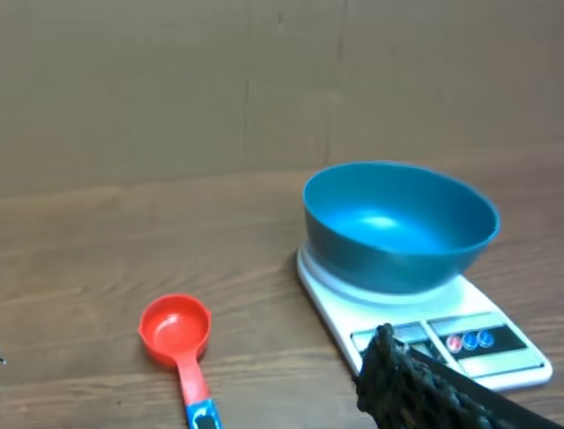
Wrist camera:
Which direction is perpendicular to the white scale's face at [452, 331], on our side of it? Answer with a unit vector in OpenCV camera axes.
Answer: (0.11, -0.78, -0.62)
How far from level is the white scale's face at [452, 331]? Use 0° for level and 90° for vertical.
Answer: 7 deg
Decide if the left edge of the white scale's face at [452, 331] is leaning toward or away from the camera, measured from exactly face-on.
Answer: toward
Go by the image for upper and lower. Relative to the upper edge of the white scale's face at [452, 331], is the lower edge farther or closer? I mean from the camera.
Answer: closer
